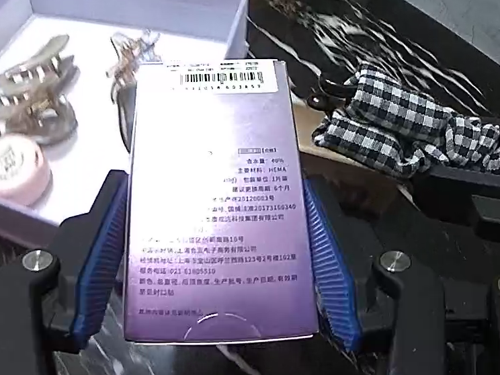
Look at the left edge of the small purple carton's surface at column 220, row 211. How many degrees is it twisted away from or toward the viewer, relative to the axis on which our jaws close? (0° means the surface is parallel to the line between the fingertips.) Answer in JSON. {"direction": "none", "degrees": 0}
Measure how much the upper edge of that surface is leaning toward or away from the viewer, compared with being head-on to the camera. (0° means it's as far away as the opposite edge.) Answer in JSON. {"direction": "away", "degrees": 18}
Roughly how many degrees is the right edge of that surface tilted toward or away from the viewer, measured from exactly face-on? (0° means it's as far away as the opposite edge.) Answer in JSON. {"direction": "away", "degrees": 2}
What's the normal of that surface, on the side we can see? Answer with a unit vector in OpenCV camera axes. (0.10, -0.37, -0.92)
